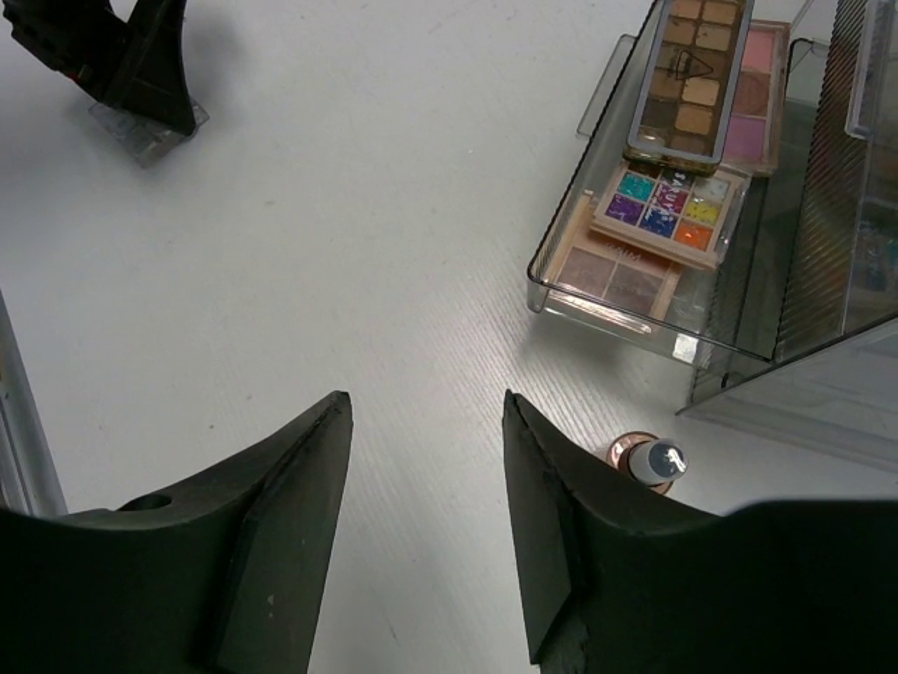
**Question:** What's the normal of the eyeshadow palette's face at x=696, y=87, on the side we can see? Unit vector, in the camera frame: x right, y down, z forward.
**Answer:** x=-0.08, y=-0.29, z=-0.95

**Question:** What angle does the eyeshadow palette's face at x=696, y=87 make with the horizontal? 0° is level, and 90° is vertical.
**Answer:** 1°

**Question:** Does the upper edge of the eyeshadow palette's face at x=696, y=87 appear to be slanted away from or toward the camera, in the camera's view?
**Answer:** away

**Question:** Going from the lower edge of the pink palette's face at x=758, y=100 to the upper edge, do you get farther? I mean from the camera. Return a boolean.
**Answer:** true

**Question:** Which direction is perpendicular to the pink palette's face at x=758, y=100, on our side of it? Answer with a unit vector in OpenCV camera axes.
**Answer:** x=-0.05, y=-0.27, z=-0.96

